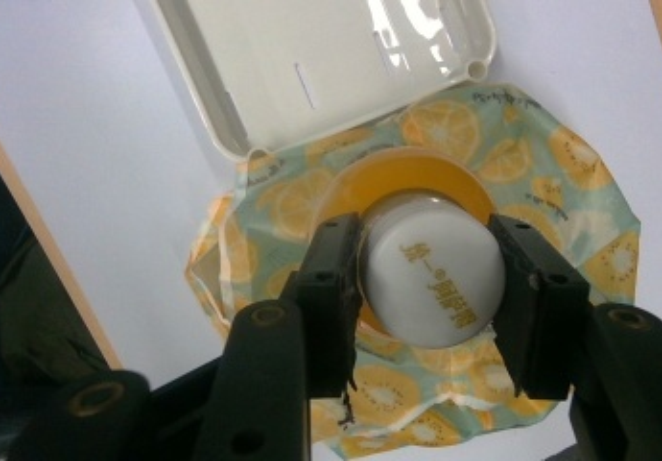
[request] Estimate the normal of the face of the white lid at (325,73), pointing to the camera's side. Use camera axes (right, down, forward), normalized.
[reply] [0.00, 0.12, -0.99]
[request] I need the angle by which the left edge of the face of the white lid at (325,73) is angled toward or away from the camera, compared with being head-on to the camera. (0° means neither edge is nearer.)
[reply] 0°.
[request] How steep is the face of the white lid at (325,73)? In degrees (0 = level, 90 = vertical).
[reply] 0°.
